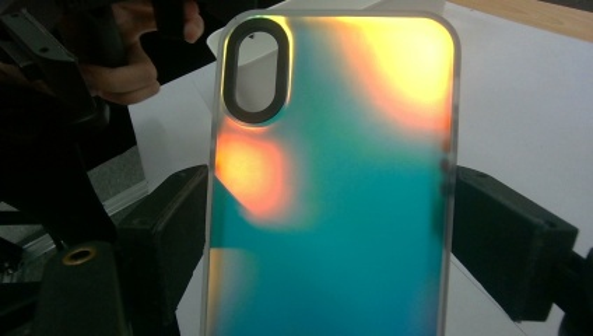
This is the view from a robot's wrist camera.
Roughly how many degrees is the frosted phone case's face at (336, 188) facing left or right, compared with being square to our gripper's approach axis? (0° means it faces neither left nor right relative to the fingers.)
4° left
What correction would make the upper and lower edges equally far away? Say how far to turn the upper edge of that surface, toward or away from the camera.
Turn it 3° away from the camera
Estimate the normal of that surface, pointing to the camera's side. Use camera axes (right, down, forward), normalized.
(-0.05, -0.01, -1.00)
